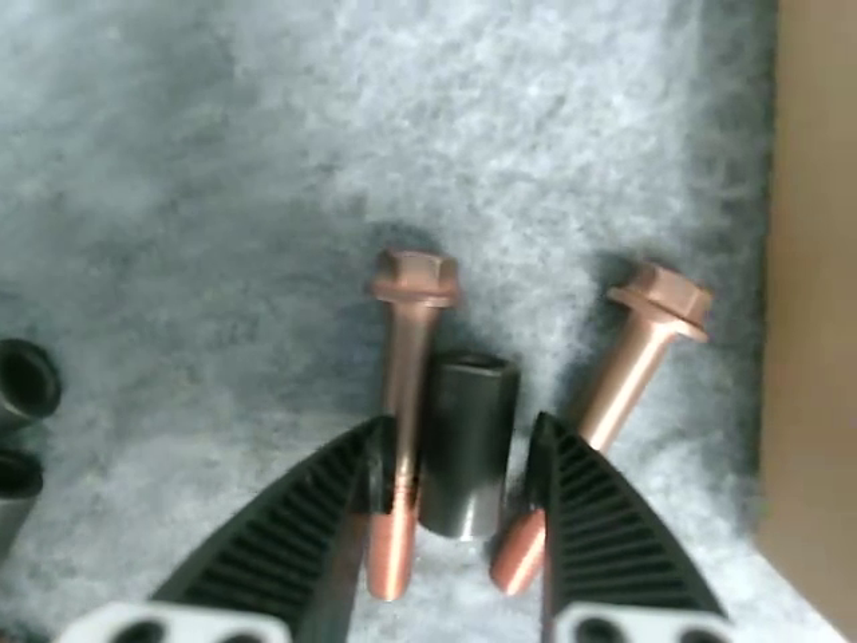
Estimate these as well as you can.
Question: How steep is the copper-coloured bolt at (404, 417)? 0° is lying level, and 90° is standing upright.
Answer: 5 degrees.

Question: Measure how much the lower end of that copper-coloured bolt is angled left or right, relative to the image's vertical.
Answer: Left by 4 degrees.

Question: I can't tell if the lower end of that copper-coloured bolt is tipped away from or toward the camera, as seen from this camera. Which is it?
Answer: Away from the camera.

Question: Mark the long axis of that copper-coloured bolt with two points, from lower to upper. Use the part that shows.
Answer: (392, 600) and (415, 251)

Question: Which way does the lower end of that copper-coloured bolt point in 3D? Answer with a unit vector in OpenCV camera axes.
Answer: x=-0.07, y=0.98, z=0.19

